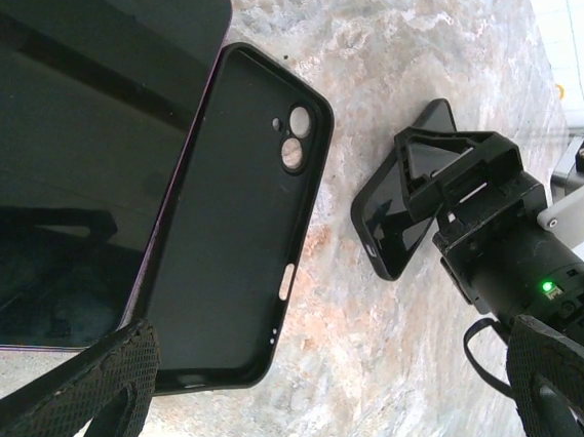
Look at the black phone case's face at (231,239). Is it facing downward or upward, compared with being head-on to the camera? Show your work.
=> Normal (right, down, forward): (0.73, 0.10, -0.68)
Result: down
